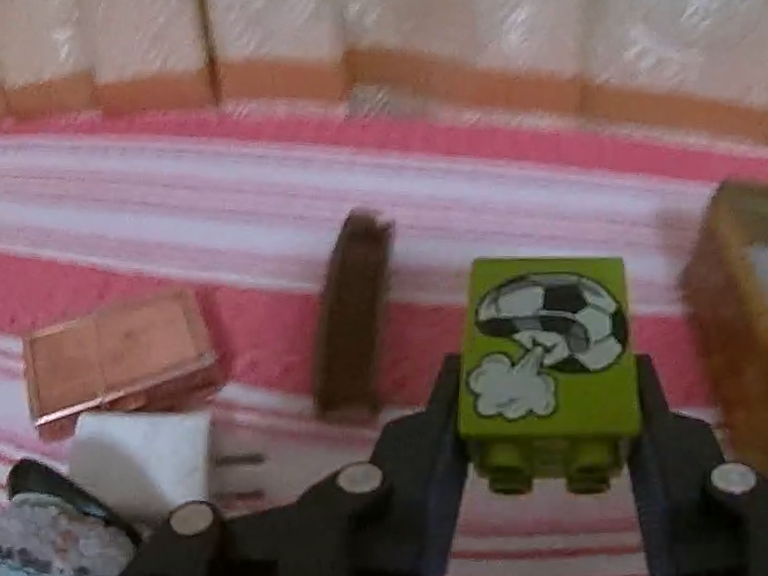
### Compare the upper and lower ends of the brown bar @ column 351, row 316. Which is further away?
Upper.

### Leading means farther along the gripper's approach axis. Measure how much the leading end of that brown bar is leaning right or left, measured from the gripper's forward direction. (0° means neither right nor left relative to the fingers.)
Left by 9 degrees.

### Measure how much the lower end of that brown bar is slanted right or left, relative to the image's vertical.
Left by 8 degrees.

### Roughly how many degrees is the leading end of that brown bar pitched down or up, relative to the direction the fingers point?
Up by 24 degrees.

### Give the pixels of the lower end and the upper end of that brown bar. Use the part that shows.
column 339, row 422 and column 367, row 211

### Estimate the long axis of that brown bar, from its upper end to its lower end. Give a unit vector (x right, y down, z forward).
x=-0.07, y=0.70, z=-0.71

